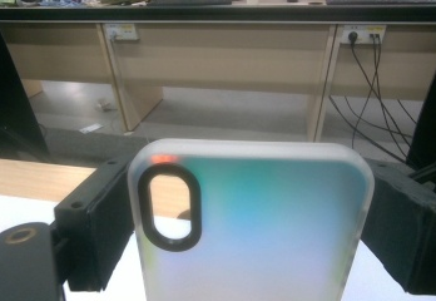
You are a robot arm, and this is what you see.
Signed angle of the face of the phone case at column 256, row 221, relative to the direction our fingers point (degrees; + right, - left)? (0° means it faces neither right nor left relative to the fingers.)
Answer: -2
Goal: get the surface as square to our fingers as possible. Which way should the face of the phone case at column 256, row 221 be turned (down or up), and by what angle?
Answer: turn it 4 deg up
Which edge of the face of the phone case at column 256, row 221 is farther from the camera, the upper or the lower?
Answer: the lower edge
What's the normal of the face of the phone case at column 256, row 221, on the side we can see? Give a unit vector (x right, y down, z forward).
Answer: [-0.02, 0.37, -0.93]
